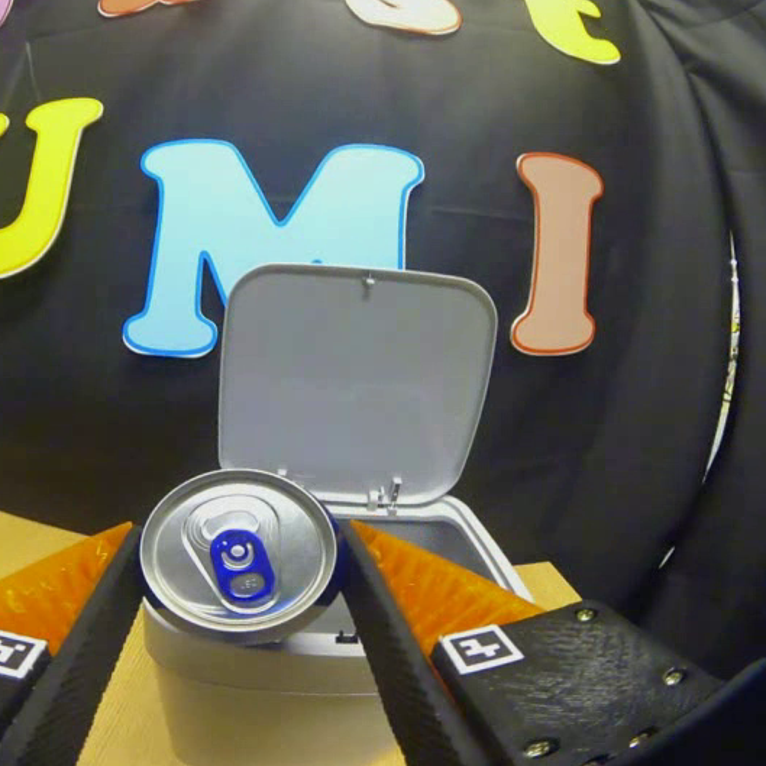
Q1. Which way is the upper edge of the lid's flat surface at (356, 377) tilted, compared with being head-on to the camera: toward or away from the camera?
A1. Toward the camera.

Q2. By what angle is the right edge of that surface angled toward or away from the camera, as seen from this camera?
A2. 6° away from the camera.

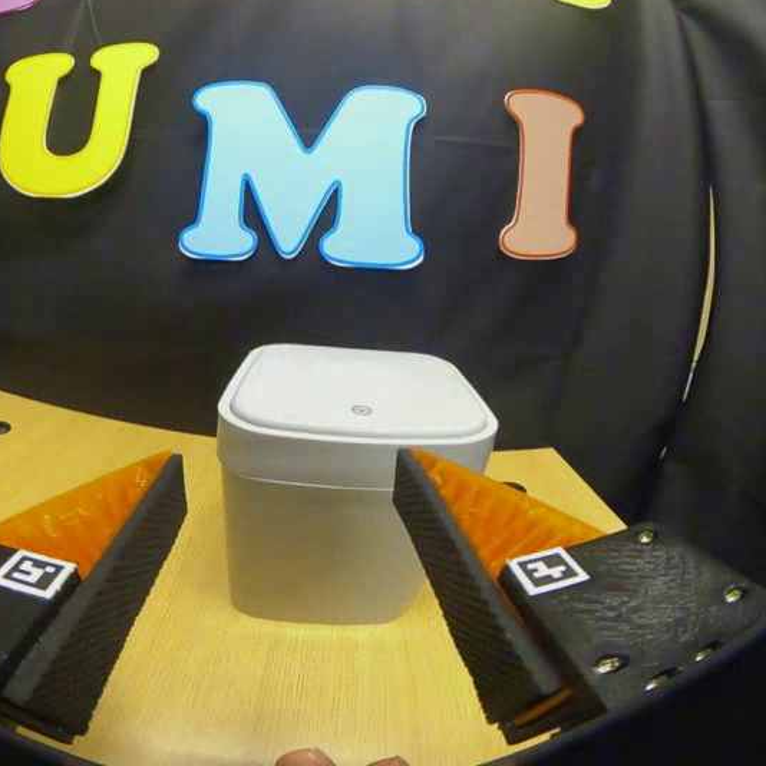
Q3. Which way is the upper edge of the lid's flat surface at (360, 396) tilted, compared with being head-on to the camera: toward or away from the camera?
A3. Away from the camera.

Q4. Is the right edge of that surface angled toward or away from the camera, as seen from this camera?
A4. Away from the camera.

